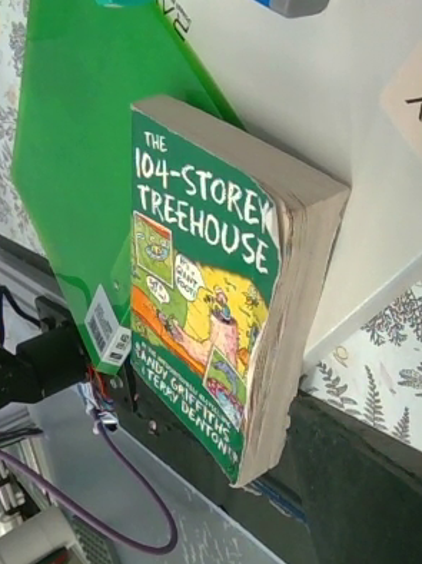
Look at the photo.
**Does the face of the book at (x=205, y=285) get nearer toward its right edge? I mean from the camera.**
Yes.

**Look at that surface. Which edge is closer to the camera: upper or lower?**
The upper edge.

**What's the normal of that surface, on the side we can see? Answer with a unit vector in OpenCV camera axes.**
x=-0.78, y=0.33, z=-0.53

